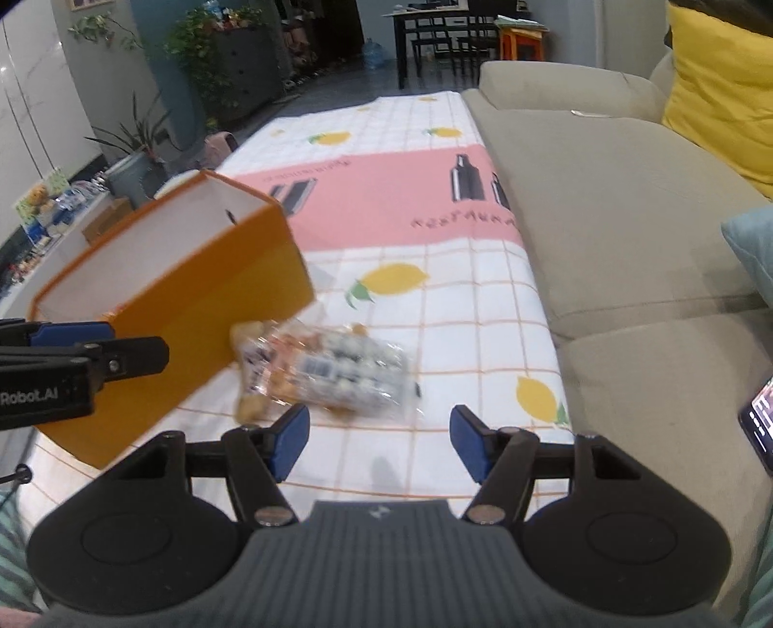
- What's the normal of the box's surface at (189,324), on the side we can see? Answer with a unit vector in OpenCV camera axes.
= [0.68, 0.45, -0.58]
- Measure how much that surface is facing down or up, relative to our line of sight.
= down by 29 degrees
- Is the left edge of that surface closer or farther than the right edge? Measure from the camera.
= closer
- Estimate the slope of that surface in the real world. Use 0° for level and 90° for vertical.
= 90 degrees
